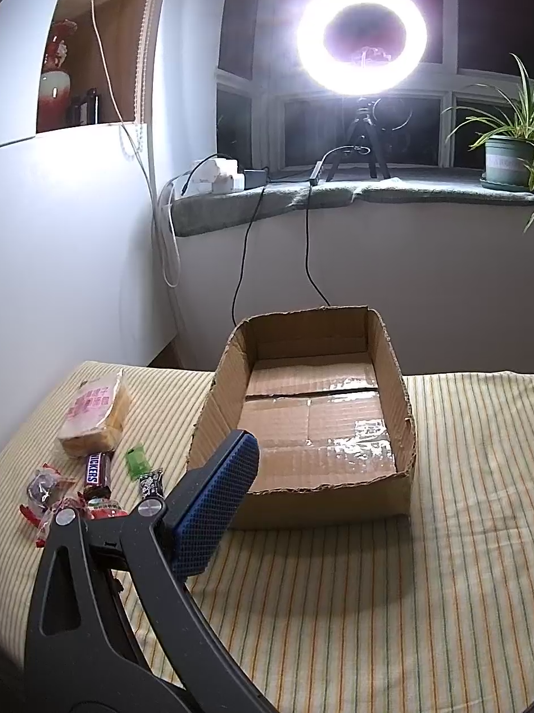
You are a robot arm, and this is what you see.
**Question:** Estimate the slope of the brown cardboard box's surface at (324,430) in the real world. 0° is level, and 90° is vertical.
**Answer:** 0 degrees

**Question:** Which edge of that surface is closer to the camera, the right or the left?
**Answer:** right

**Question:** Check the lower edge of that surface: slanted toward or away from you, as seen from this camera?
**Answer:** toward

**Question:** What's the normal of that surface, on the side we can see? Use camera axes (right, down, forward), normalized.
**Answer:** (-0.20, -0.83, -0.52)

